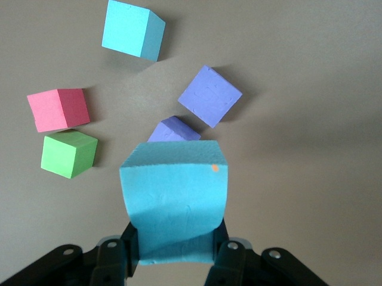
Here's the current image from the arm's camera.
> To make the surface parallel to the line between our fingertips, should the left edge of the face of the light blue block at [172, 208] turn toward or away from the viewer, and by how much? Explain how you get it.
Normal (right, down, forward): (0.01, 0.28, -0.96)
Line between the fingertips: (1.00, -0.02, -0.01)
Result: turn it away from the viewer by 1 degree
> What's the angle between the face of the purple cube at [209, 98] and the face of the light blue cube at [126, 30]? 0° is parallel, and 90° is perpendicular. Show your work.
Normal (right, down, forward): (-0.19, 0.24, -0.95)
Other normal: (-0.22, 0.23, -0.95)
Result: 2 degrees
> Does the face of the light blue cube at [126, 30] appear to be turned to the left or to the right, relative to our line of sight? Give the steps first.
Normal (right, down, forward): (-0.22, 0.23, -0.95)
Result: left
